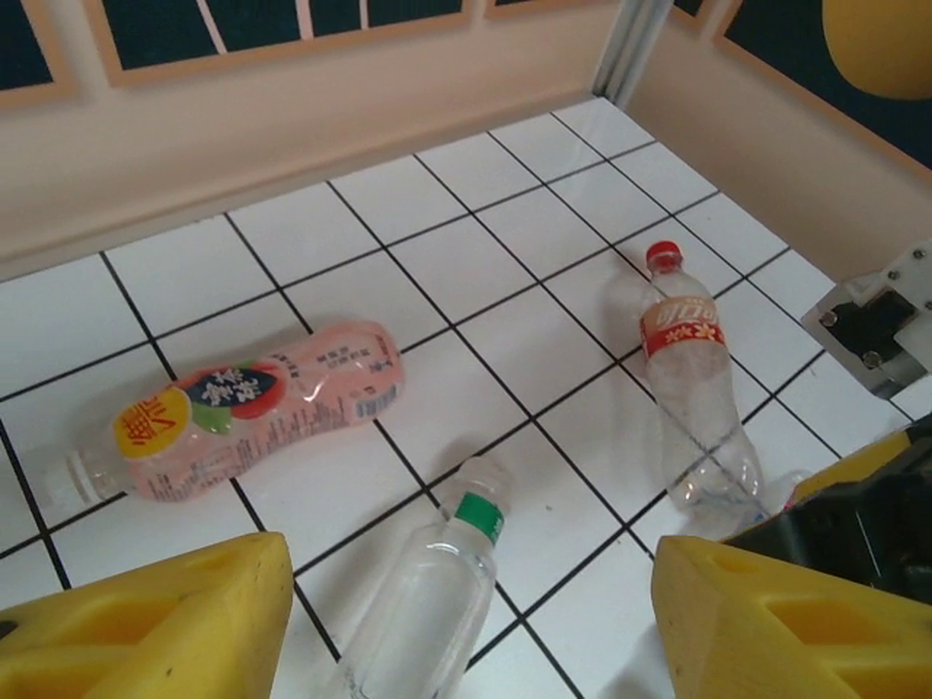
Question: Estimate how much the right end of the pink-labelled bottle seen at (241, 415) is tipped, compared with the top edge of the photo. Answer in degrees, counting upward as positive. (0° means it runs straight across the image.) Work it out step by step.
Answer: Ends: right (397, 348); left (48, 499)
Result: 23

